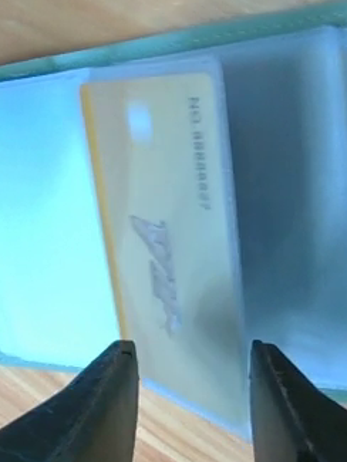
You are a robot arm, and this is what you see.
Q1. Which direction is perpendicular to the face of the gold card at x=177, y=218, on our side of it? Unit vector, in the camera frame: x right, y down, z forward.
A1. x=-0.56, y=0.28, z=-0.78

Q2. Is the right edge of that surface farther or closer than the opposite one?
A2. Closer.

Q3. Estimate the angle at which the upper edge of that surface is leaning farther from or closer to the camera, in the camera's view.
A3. 18 degrees closer to the camera.

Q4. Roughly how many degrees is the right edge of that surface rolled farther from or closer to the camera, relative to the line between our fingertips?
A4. 32 degrees closer to the camera.

